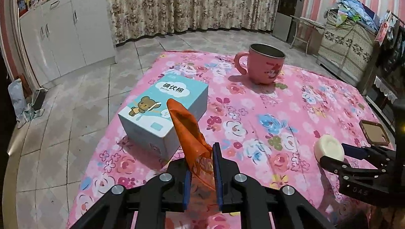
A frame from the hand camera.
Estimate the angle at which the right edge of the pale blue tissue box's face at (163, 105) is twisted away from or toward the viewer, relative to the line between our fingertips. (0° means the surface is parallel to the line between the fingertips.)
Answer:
Away from the viewer by 3°
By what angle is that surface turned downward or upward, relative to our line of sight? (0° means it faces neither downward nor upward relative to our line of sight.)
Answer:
Upward by 48°
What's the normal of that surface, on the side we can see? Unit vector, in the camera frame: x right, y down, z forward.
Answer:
x=0.07, y=-0.71, z=-0.70
